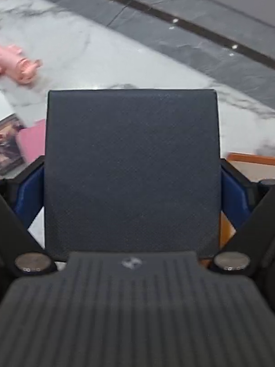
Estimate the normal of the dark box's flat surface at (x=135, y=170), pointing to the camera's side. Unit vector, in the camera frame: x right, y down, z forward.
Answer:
(-0.01, 0.04, -1.00)
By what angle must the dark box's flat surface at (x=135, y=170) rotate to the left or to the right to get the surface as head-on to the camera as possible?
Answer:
Turn it 1° right
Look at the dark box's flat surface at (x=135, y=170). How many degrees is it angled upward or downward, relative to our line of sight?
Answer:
0°
